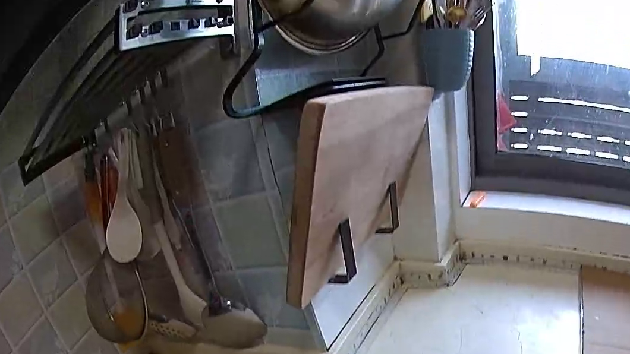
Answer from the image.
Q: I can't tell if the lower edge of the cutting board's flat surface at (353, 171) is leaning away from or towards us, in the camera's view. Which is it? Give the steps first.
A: Normal (right, down, forward): (0.84, 0.26, -0.47)
Result: Away
